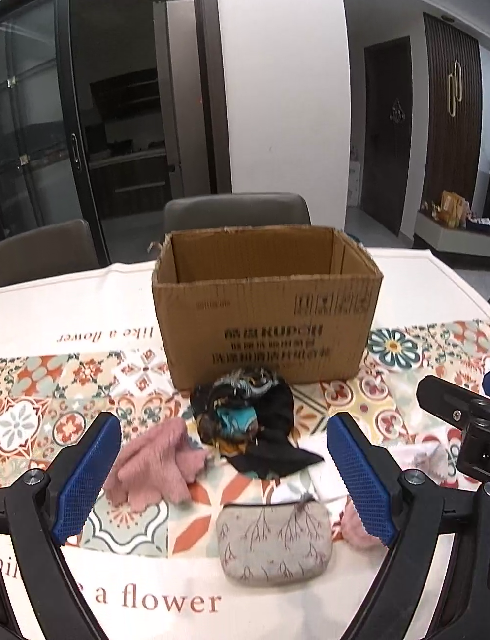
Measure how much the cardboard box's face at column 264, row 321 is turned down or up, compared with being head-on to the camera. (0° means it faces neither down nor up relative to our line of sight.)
down by 38 degrees

